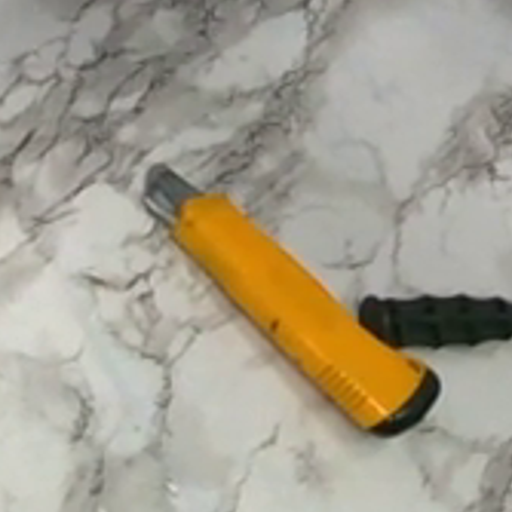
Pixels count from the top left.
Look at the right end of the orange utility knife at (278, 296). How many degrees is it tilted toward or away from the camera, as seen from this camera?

8° away.

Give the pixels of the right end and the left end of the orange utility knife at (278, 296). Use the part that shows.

(414, 428) and (151, 170)

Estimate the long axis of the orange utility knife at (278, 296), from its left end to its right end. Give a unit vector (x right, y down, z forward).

[0.72, 0.69, 0.10]

